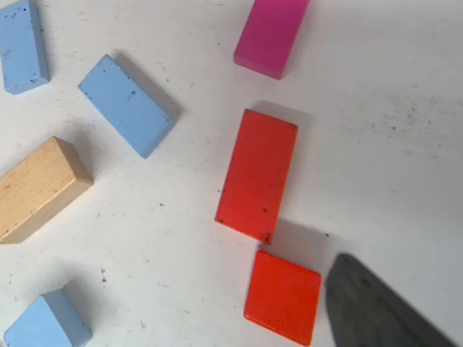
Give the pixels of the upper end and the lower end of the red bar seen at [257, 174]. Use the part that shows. [272, 116] and [242, 233]
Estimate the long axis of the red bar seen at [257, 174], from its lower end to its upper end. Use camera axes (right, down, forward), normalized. (0.32, -0.94, 0.11)
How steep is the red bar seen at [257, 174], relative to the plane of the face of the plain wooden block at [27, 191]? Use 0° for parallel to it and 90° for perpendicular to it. 1°
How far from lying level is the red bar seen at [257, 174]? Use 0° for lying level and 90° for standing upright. 1°
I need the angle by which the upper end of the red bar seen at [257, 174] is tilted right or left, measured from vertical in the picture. 15° right
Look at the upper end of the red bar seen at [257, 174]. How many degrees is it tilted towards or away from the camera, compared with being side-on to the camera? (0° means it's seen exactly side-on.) 7° away
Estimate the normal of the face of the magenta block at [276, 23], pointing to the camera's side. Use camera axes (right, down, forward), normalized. (0.00, -0.09, -1.00)
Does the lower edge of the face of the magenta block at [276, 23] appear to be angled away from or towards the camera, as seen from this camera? towards
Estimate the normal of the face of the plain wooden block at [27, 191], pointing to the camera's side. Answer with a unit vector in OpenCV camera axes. (-0.03, -0.10, -0.99)
